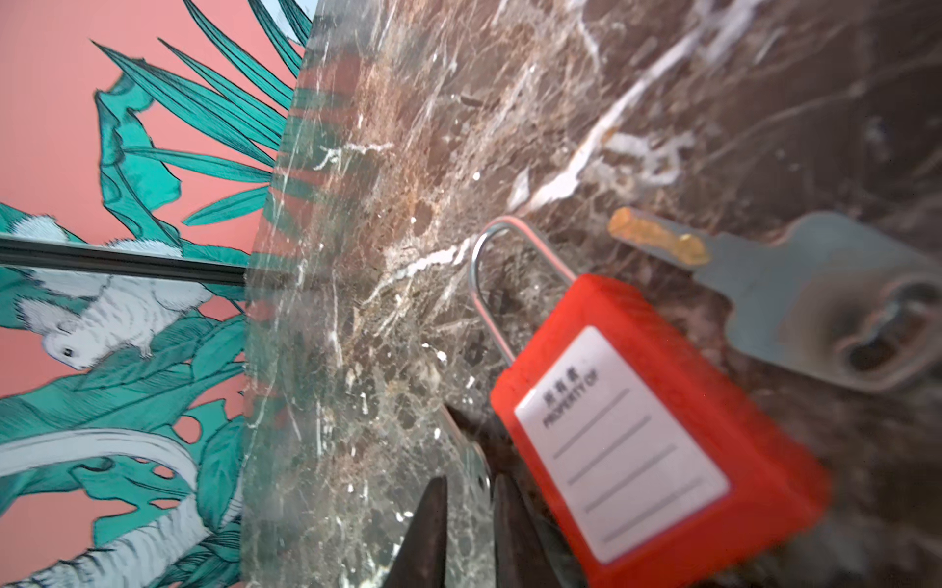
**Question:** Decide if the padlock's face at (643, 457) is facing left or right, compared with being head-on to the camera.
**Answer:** Left

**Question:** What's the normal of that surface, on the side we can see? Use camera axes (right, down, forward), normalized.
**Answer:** [-0.75, -0.10, -0.65]

